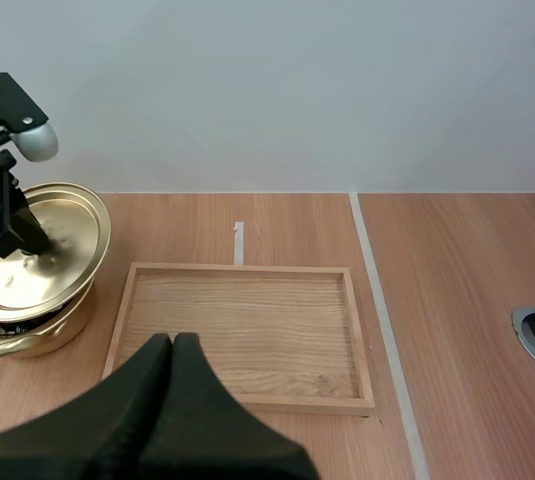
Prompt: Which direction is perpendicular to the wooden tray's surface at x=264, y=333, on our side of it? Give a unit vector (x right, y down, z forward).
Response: [0.04, -0.64, -0.77]

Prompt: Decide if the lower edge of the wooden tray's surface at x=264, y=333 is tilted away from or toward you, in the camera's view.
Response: toward

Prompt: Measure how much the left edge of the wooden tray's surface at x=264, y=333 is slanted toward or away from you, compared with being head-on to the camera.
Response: toward by 3°

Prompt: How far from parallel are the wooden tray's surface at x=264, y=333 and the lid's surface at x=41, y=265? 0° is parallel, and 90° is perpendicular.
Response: 7°

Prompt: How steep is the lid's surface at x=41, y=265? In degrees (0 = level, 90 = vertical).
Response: 8°

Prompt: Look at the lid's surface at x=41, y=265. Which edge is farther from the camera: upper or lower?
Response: upper

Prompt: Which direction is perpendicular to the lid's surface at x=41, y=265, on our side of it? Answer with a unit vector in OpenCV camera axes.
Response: [-0.02, -0.55, -0.84]

